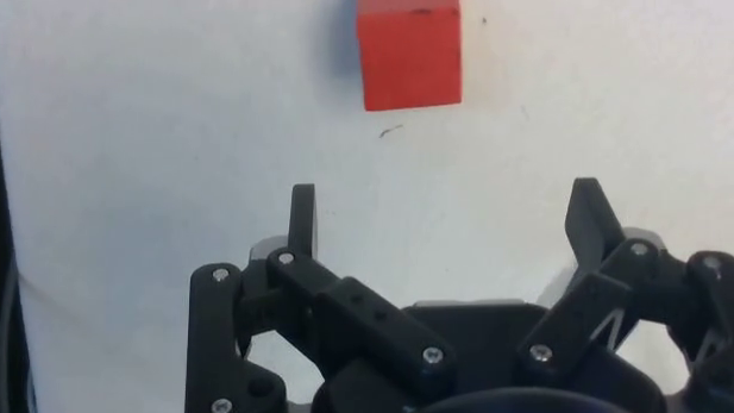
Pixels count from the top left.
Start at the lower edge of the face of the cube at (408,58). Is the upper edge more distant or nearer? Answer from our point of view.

Nearer.

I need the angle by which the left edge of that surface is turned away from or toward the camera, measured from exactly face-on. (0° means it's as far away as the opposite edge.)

0 degrees.

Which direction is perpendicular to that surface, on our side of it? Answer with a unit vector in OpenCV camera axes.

[-0.05, 0.58, -0.81]

